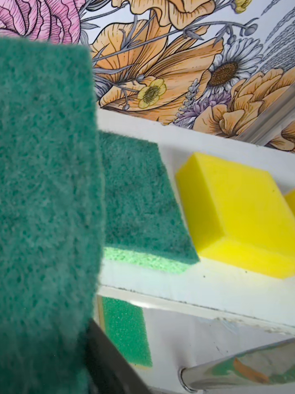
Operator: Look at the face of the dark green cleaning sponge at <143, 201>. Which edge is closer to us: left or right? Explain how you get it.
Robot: Normal (right, down, forward): (0.49, -0.60, -0.63)
Result: left
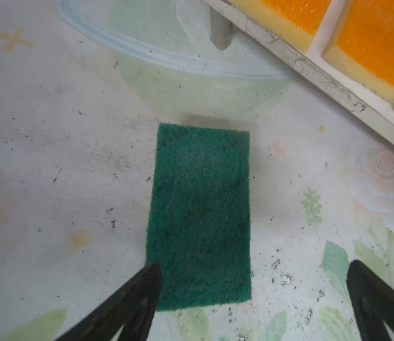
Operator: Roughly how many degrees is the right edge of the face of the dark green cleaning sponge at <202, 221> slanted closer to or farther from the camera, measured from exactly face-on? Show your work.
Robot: Normal (right, down, forward): (-0.05, -0.20, -0.98)
Result: closer by 1 deg
